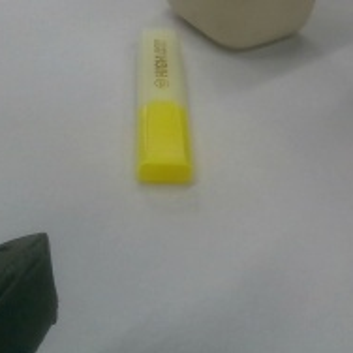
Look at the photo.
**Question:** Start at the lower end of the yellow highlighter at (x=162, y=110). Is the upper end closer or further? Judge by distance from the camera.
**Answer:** further

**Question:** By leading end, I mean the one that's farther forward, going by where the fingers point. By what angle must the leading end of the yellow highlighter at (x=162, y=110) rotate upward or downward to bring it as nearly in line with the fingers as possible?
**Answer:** turn it 35 deg down

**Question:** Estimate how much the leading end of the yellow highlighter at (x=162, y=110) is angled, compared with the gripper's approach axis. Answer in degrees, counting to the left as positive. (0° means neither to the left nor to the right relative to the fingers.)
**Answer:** 5

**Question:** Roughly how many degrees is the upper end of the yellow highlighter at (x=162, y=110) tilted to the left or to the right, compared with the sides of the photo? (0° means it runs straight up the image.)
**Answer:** 2 deg left

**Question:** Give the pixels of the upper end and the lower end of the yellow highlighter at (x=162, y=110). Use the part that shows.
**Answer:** (x=159, y=30) and (x=164, y=183)

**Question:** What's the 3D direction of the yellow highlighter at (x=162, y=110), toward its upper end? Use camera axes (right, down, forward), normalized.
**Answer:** x=-0.04, y=-0.71, z=0.70

